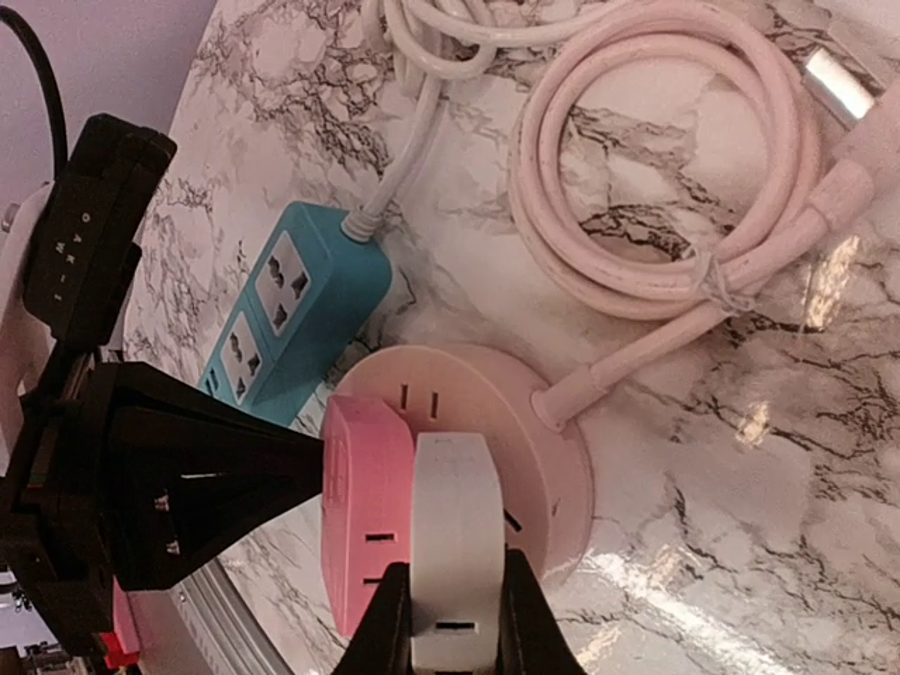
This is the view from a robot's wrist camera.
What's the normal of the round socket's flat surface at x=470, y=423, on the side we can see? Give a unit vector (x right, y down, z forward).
(-0.64, 0.01, -0.77)
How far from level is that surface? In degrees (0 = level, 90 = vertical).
2 deg
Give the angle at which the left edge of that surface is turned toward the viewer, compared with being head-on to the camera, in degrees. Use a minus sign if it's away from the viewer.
-38
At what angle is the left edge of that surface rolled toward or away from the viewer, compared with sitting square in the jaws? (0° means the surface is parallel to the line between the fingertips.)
away from the viewer by 41 deg
